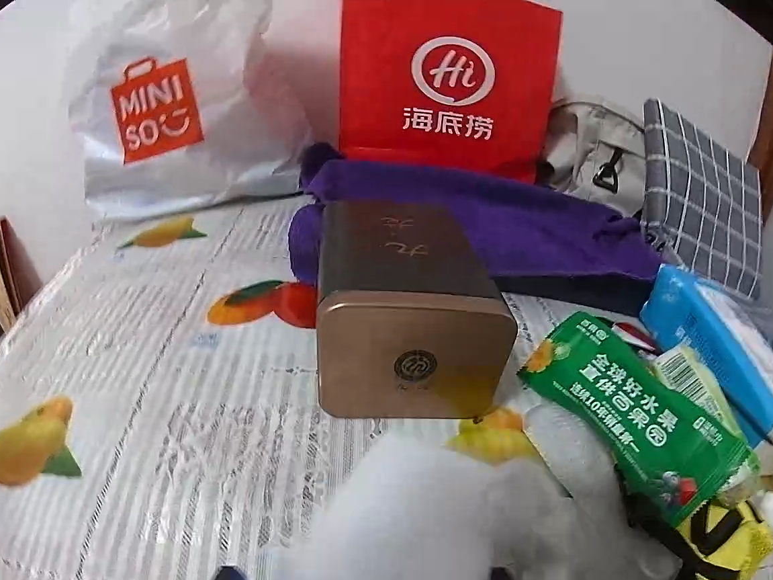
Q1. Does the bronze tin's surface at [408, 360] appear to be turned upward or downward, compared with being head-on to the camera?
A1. down

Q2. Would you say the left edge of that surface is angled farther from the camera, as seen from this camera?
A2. no

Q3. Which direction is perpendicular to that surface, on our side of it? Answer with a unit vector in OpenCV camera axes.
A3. [0.10, 0.49, -0.86]

